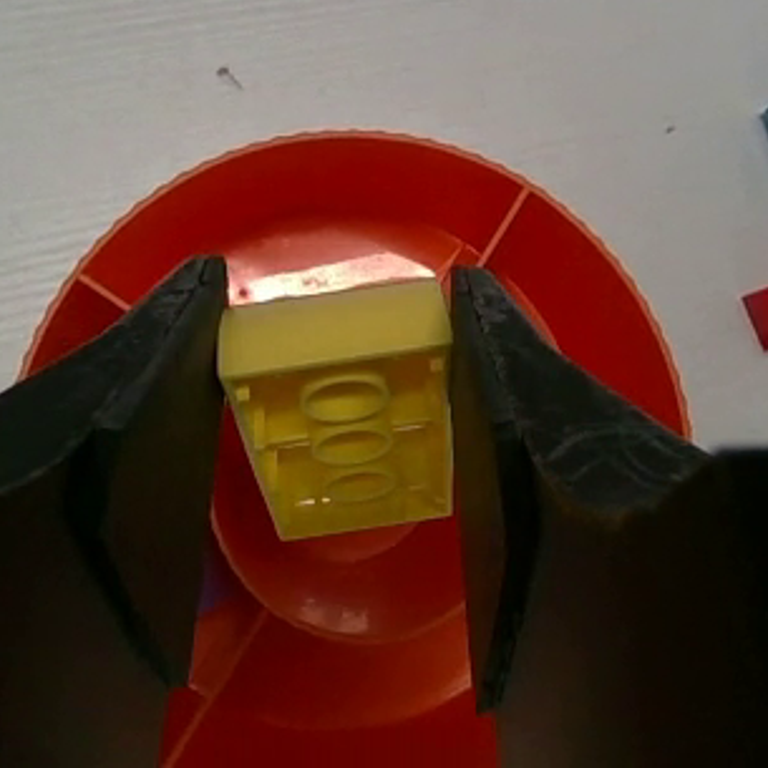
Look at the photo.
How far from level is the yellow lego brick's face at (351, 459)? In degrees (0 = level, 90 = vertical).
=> 57°.
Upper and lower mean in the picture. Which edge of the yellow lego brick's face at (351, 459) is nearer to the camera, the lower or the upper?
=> The upper edge.
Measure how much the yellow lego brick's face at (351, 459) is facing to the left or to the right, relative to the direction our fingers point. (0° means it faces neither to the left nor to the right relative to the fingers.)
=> 6° to the right.
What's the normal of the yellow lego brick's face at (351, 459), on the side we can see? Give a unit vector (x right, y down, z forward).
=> (0.10, 0.82, -0.57)
